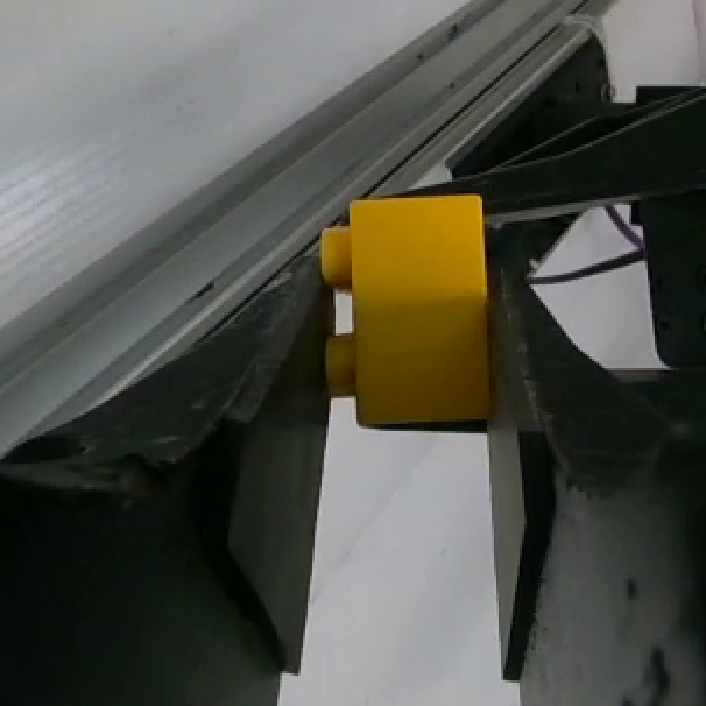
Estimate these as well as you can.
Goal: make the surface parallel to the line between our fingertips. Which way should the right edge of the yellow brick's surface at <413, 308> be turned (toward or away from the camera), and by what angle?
turn it 4 degrees toward the camera
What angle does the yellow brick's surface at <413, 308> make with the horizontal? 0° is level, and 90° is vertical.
53 degrees
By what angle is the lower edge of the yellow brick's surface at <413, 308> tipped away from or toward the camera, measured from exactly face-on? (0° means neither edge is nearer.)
5 degrees away from the camera
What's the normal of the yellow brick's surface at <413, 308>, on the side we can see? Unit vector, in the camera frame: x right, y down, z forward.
x=-0.03, y=0.13, z=-0.99
